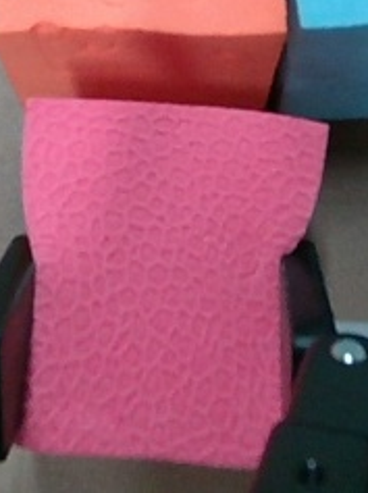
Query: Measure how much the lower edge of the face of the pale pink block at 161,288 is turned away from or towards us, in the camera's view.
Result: 1 degree towards
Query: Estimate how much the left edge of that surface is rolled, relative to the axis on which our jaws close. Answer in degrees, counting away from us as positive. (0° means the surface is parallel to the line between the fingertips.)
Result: -4
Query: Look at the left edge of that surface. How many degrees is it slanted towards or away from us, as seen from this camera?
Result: 0 degrees
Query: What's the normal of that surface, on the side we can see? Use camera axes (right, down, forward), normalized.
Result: (0.03, -0.07, -1.00)
